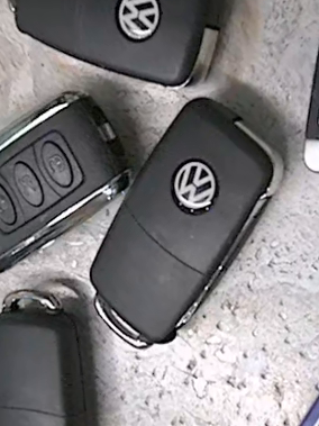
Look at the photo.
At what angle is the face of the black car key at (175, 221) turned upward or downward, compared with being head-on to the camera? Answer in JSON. {"direction": "down", "degrees": 2}
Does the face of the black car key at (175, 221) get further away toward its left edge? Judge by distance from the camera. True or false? True.
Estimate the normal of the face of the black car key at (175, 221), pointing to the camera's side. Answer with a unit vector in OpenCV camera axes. x=-0.37, y=0.03, z=-0.93
